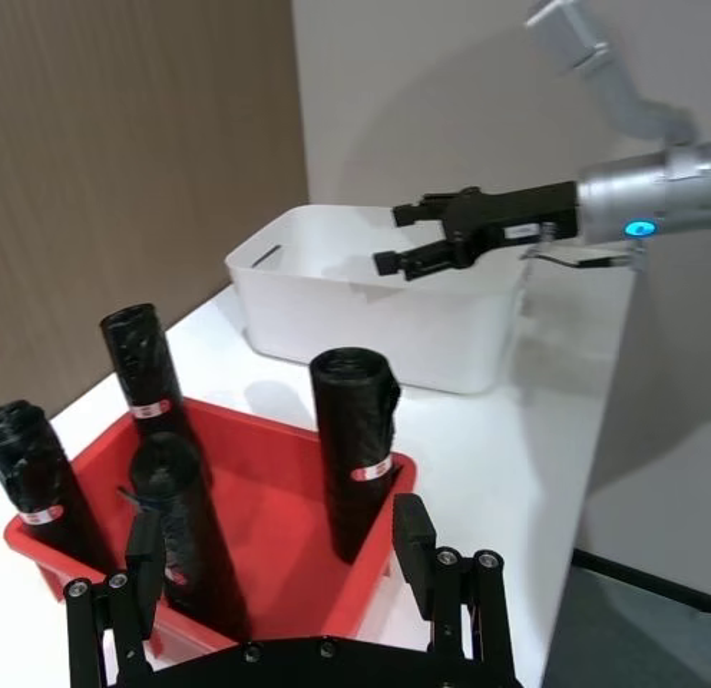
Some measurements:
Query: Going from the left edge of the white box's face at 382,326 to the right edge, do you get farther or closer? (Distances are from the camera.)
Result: Closer.
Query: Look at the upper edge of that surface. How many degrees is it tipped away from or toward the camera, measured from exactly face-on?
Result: 37 degrees toward the camera.
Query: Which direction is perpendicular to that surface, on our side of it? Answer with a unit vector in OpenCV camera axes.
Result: (-0.37, 0.59, -0.72)
